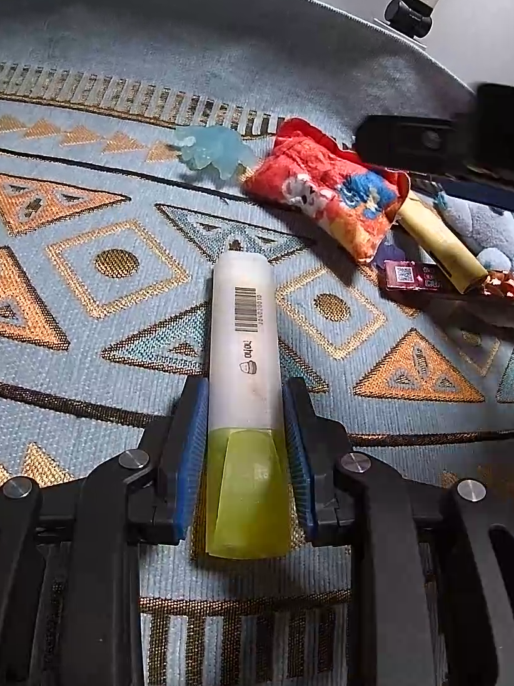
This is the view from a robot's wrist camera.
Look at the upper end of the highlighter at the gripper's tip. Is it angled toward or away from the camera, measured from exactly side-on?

away from the camera

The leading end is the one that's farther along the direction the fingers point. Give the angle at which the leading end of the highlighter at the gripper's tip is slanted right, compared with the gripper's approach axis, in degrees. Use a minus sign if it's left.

-1

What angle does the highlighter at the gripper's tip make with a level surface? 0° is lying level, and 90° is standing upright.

3 deg

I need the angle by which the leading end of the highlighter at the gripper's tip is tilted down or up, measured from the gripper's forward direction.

up by 31 deg

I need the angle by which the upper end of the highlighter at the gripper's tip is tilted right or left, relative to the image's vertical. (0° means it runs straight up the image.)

left by 1 deg

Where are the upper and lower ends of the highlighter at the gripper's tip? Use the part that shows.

x=242, y=251 and x=249, y=558

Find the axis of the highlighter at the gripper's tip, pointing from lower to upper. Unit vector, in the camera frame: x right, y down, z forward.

x=-0.04, y=-0.81, z=0.58

